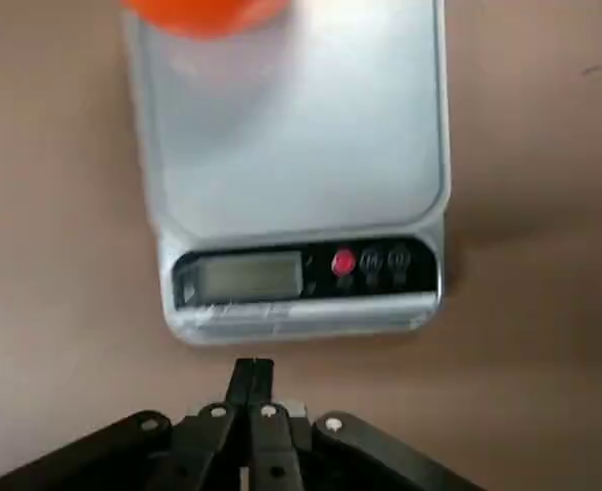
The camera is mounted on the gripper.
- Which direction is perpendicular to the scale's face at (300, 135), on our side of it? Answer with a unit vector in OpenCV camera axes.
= [0.05, 0.12, -0.99]
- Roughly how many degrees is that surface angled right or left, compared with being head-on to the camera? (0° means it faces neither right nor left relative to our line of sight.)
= 3° right
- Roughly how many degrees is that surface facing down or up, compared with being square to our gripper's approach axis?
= 1° down
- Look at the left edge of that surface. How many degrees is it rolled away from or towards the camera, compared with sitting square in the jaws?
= 1° towards
